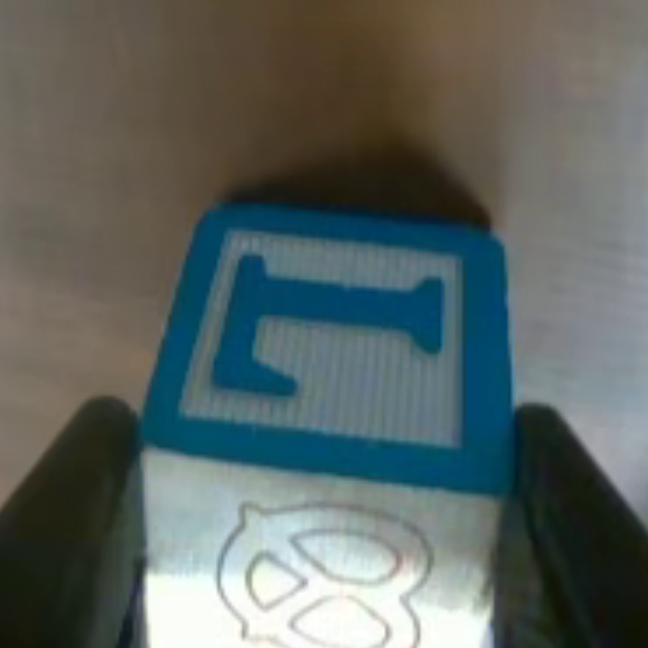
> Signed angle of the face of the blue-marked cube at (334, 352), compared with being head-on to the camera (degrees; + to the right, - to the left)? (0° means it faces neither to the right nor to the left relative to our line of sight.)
6
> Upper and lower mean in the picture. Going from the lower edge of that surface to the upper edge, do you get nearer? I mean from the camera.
no
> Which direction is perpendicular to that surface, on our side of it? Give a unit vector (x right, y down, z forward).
(0.06, -0.74, -0.67)
